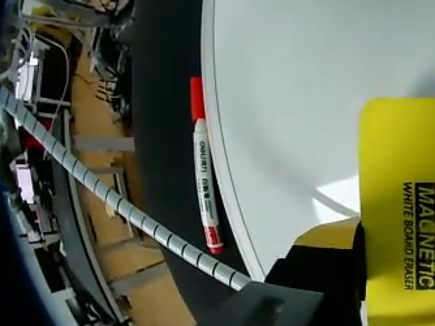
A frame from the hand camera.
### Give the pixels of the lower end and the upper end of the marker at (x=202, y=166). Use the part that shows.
(x=219, y=253) and (x=199, y=77)

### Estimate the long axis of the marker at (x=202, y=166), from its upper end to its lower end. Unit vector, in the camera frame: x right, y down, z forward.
(0.08, 1.00, 0.06)

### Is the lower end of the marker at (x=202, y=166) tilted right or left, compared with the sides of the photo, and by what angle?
6 degrees right

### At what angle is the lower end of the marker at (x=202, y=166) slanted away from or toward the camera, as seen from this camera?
4 degrees away

